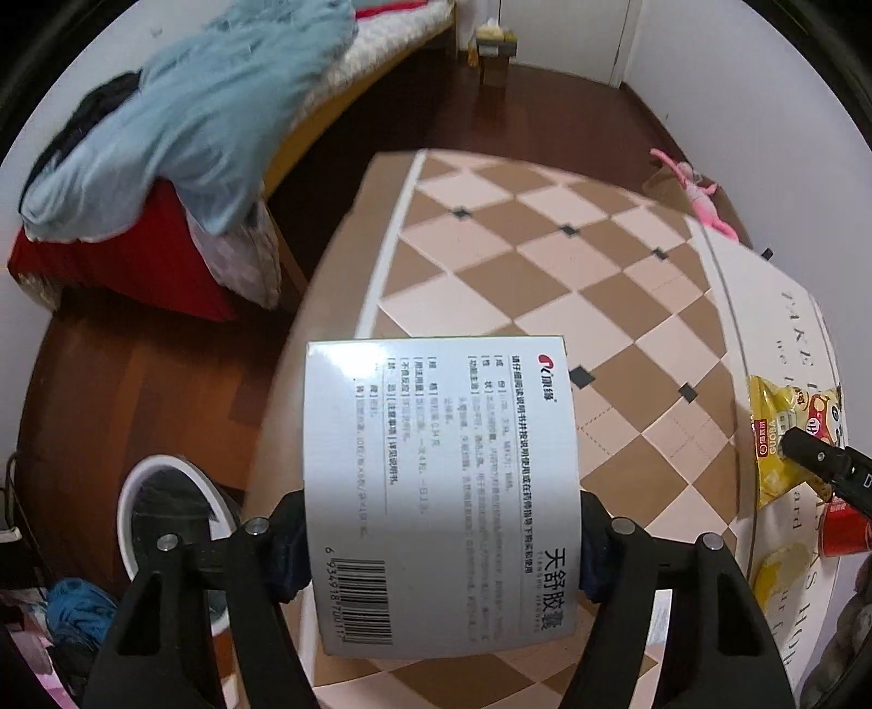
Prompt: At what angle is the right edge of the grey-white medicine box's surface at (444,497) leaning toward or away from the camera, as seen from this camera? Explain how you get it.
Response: Normal (right, down, forward): x=0.04, y=-0.38, z=-0.92
Result: Away by 4°

